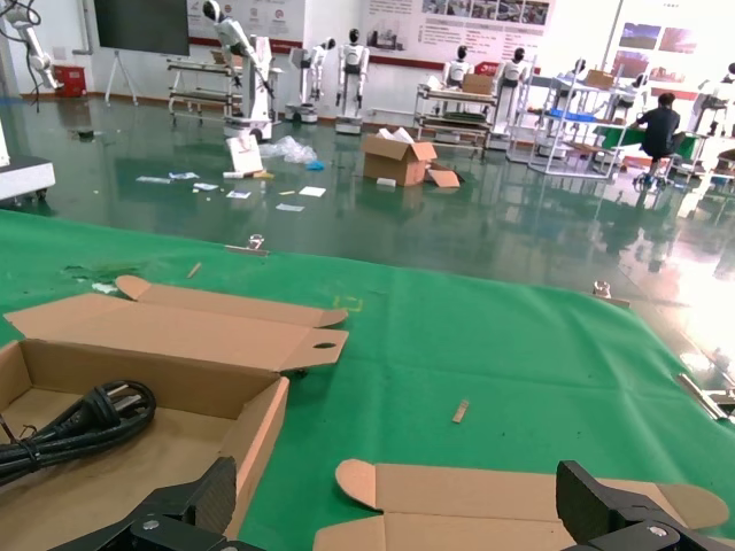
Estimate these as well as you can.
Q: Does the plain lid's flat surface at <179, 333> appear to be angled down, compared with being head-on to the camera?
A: no
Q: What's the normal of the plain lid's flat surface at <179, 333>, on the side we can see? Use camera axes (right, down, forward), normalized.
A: (0.13, -0.98, -0.12)
